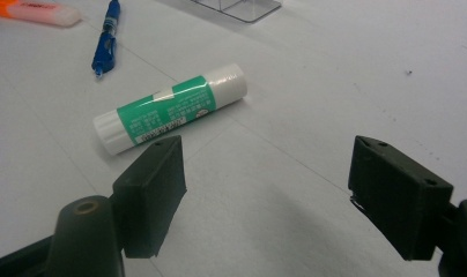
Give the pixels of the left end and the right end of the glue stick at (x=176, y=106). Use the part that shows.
(x=100, y=139) and (x=244, y=77)
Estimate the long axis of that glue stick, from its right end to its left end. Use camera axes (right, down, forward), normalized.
(-0.85, 0.44, -0.27)
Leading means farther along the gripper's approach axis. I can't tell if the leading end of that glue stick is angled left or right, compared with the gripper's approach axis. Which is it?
Right
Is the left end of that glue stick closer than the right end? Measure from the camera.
Yes
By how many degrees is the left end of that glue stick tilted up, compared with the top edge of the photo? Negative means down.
-24
